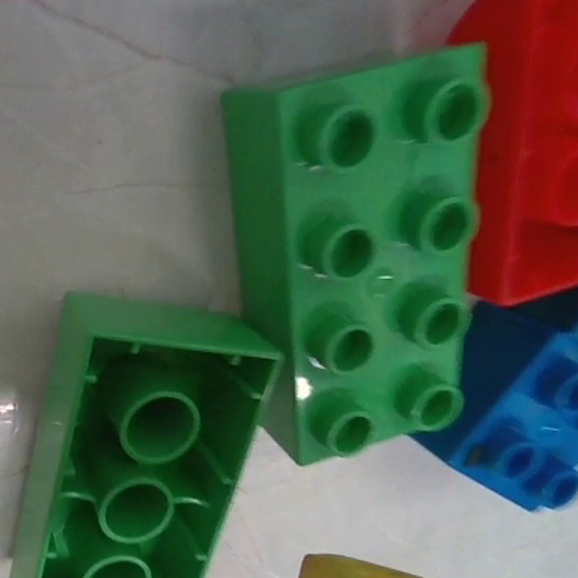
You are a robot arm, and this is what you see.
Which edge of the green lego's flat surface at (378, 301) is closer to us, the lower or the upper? The upper edge.
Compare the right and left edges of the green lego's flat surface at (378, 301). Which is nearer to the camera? The left edge.
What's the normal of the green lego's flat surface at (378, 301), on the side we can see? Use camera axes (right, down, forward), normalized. x=0.48, y=0.30, z=-0.83
